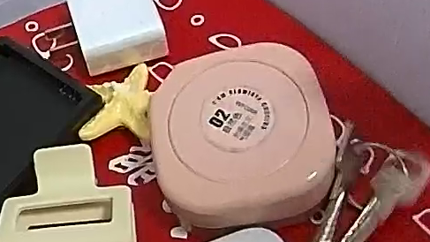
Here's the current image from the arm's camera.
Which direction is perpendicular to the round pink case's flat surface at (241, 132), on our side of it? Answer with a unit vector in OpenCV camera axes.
[-0.13, -0.53, -0.84]
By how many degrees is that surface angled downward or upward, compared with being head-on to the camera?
Up by 32°.
